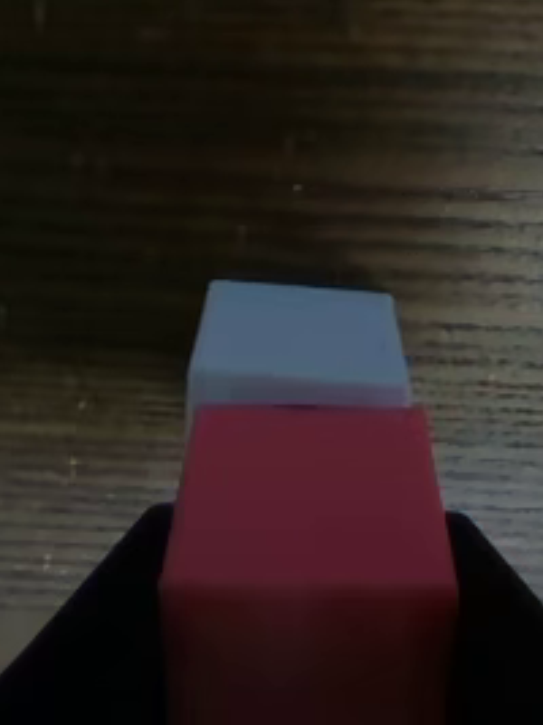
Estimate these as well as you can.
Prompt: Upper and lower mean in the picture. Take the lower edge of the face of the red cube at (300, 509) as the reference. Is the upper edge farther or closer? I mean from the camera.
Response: Farther.

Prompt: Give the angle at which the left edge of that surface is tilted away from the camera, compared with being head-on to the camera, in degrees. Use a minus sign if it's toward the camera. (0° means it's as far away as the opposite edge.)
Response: -3

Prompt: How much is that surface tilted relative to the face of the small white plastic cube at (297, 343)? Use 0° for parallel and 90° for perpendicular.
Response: 2°.

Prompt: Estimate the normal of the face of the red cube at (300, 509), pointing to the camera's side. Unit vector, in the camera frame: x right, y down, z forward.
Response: [0.02, -0.84, -0.55]

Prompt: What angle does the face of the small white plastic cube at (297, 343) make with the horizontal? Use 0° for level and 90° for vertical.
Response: 85°.

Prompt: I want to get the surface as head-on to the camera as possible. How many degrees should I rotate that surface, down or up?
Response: Turn it down by 59°.

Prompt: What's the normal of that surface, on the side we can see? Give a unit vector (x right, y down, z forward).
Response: [0.05, -0.84, -0.54]

